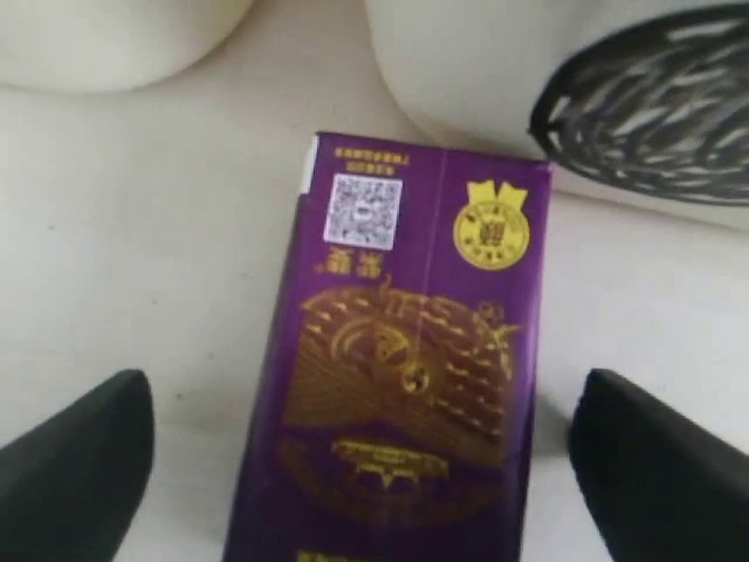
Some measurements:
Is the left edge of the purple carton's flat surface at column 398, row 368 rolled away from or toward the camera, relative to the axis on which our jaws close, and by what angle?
Away from the camera by 5 deg
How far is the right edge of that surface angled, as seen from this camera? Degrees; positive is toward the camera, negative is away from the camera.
1
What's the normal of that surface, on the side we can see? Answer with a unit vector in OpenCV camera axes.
[-0.06, -0.18, -0.98]
